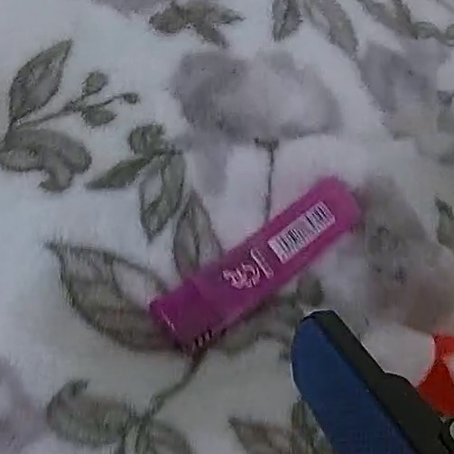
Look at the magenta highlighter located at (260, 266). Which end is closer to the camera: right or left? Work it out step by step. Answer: Ends: right (350, 192); left (165, 335)
Axis, left to right (right, down, forward): x=0.75, y=-0.52, z=0.42
Result: left
